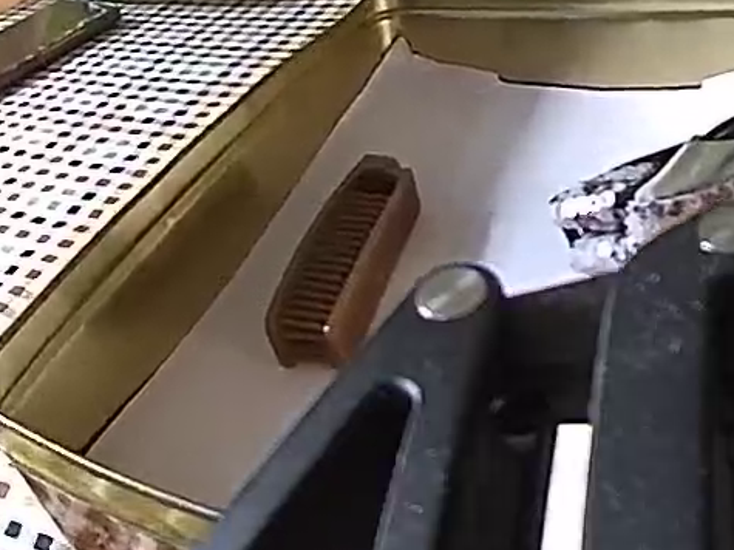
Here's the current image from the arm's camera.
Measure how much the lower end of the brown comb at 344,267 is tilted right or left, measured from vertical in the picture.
left by 23°
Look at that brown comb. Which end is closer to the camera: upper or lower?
the lower end
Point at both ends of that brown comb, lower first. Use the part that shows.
300,377 and 393,159
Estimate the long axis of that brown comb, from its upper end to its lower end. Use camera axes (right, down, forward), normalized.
x=-0.28, y=0.59, z=-0.75
